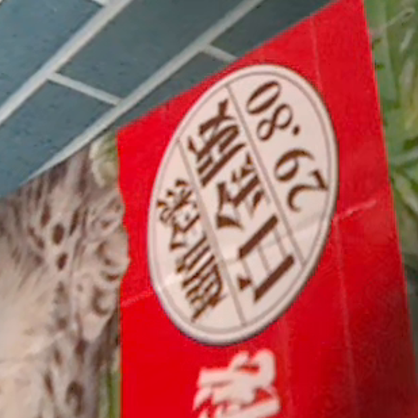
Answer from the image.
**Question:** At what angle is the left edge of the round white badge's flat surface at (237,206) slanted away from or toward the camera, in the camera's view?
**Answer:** 46 deg away

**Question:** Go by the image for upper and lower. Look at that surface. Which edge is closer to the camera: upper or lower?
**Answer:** lower

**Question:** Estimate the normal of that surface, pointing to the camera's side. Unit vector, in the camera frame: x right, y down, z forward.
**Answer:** (-0.71, -0.29, -0.64)

